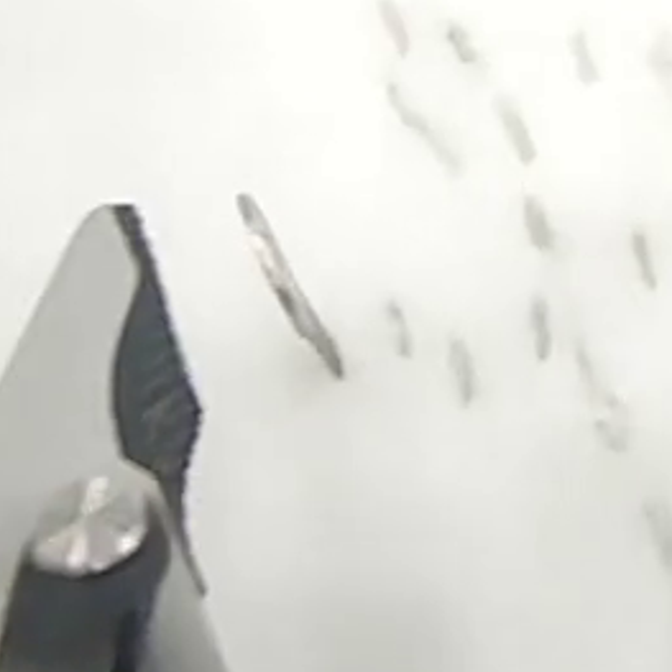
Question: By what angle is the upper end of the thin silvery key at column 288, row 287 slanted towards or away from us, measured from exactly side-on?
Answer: 15° away

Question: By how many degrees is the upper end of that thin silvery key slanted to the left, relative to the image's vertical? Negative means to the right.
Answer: 29

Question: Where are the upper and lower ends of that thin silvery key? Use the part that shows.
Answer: column 238, row 195 and column 338, row 378

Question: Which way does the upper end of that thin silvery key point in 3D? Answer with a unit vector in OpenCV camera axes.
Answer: [-0.48, -0.85, 0.21]

